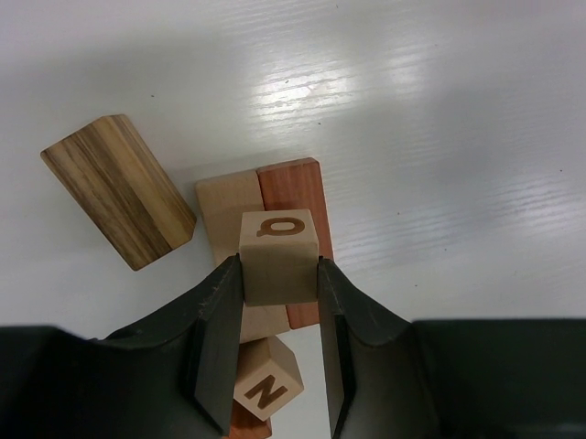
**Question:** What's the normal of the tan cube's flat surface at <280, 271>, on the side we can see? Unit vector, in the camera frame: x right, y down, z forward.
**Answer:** [0.06, 0.42, -0.91]

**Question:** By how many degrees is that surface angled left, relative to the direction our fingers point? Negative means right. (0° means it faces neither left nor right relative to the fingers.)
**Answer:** -4

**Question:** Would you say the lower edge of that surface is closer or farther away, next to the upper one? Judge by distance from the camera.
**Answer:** Farther away.

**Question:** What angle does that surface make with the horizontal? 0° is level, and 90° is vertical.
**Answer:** 9 degrees.

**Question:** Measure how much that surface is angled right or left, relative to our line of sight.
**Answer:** 2 degrees right.

